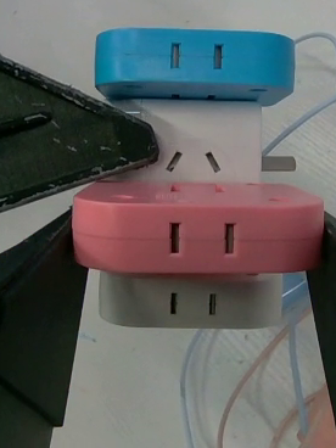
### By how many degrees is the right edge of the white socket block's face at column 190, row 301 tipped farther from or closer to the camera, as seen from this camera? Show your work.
Normal (right, down, forward): x=-0.07, y=0.23, z=-0.97
Result: 1° closer

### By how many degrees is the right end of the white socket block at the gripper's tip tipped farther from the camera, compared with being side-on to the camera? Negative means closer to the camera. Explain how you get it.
Ends: right column 282, row 305; left column 98, row 300
Axis, left to right (right, down, forward): x=1.00, y=0.03, z=-0.06
Result: 0

